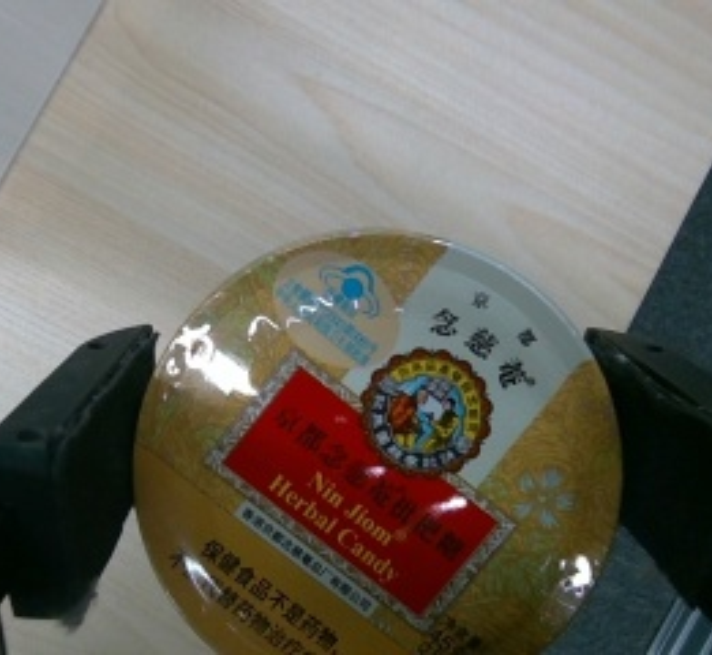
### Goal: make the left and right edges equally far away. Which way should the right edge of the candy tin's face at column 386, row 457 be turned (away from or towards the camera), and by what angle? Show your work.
Normal (right, down, forward): x=0.05, y=0.06, z=-1.00
Result: Turn it 5 deg towards the camera

